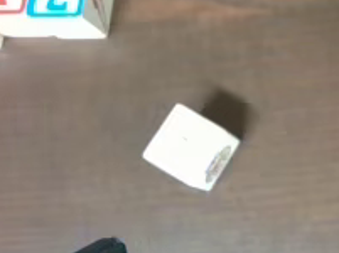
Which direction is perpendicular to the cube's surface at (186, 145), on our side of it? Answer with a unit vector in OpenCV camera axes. x=-0.32, y=-0.17, z=-0.93
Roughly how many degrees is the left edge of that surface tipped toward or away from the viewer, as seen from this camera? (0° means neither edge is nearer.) 18° away
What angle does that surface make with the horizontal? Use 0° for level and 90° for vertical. 3°
